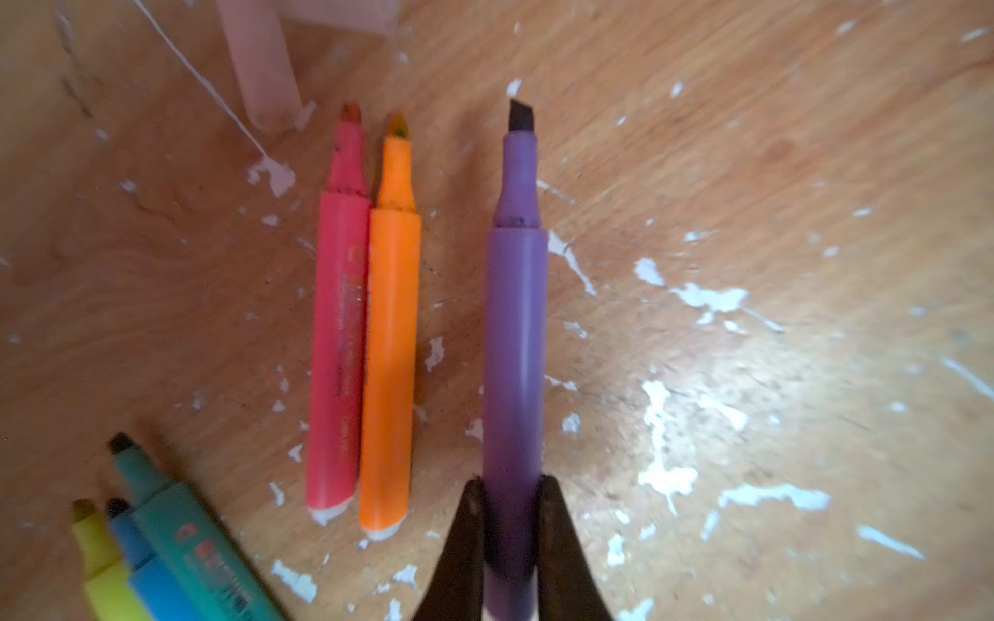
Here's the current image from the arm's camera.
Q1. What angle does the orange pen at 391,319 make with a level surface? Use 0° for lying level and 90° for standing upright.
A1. 0°

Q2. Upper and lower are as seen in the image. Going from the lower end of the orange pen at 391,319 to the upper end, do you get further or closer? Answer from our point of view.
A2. closer

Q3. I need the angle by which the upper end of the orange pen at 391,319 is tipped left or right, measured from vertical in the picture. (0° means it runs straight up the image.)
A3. 2° right

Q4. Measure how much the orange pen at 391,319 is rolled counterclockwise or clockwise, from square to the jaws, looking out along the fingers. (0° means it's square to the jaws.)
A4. 5° clockwise

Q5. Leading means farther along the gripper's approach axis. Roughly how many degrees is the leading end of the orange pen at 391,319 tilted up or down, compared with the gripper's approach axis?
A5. 70° up

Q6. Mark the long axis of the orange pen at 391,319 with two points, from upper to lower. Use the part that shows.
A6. 399,114 and 382,540

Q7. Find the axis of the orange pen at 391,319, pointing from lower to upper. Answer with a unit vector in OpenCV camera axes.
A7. (0.08, -0.99, -0.14)

